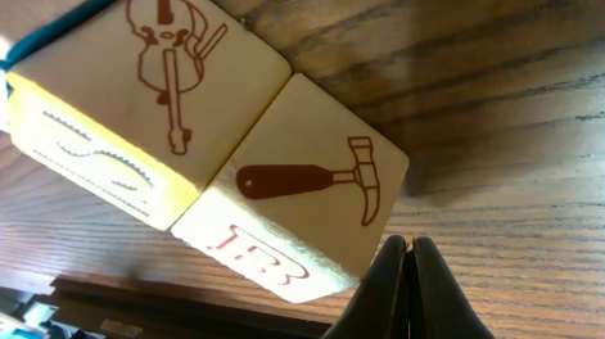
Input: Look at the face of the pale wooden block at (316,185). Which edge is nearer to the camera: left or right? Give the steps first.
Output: Normal (right, down, forward): (0.32, -0.20, -0.93)
Result: the left edge
